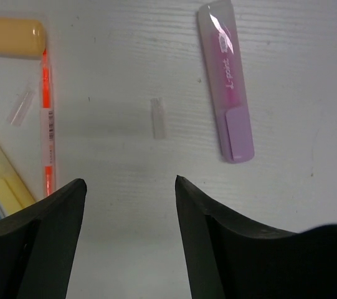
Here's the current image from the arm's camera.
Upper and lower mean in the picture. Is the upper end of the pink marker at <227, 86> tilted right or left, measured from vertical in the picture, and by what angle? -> left by 7 degrees
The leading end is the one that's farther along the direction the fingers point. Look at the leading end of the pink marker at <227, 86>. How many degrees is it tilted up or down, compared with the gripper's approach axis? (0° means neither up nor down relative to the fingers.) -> up by 53 degrees
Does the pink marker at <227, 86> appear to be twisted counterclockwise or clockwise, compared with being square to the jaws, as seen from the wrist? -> counterclockwise
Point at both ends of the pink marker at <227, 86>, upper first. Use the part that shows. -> <216, 0> and <237, 163>
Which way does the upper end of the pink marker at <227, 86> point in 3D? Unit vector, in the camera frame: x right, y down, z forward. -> (-0.17, -0.96, -0.23)
